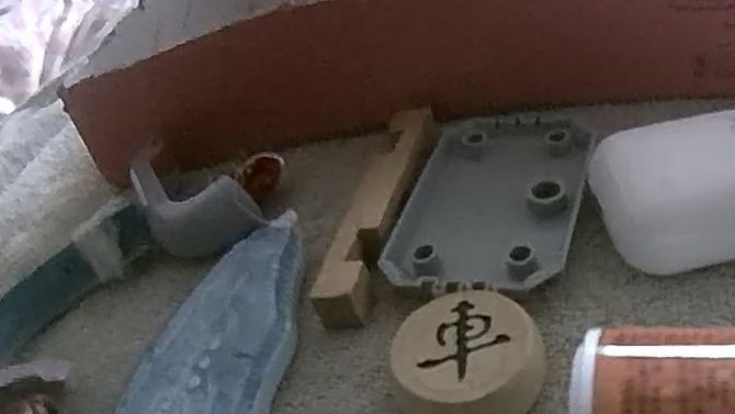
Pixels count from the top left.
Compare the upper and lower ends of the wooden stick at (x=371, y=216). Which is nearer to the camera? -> Lower.
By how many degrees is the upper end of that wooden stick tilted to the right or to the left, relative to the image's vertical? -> Right by 25 degrees.
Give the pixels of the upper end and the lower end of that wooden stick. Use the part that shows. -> (x=425, y=109) and (x=323, y=326)
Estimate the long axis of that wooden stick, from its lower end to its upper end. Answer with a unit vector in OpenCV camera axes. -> (0.32, -0.66, 0.68)
